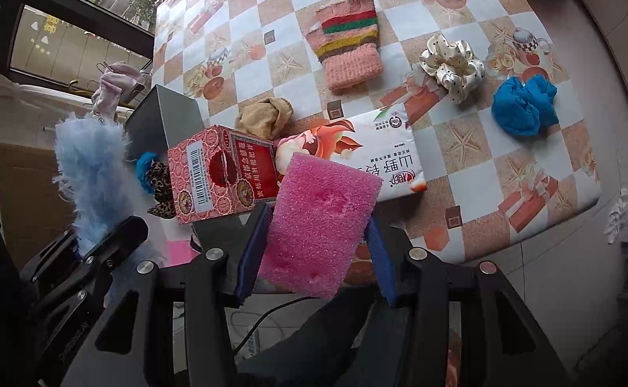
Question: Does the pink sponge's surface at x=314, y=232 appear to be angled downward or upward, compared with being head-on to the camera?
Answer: down

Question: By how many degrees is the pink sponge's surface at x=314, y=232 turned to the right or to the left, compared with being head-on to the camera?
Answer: left by 8°

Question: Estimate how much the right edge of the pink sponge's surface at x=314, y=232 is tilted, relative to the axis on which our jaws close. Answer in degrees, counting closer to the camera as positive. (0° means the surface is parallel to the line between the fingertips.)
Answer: 7

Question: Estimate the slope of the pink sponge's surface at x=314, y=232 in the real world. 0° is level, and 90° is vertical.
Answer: 13°

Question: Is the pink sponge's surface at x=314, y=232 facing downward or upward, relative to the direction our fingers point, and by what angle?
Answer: up by 17°

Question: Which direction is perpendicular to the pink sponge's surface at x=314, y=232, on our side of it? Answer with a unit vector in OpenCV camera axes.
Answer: [-0.13, 0.16, -0.98]

